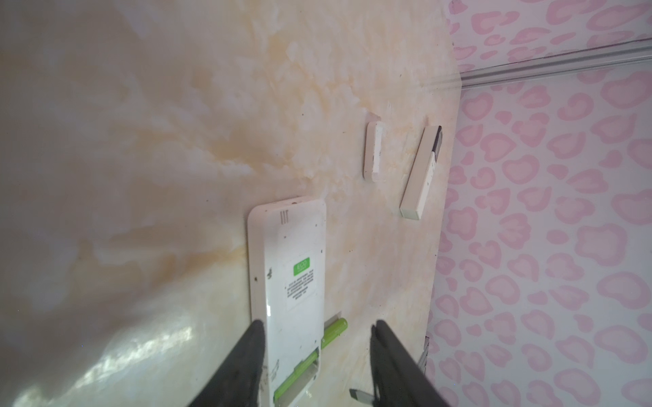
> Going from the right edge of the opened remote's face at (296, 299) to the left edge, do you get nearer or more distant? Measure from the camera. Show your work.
Normal (right, down, forward): [0.80, 0.14, -0.59]
Result: Nearer
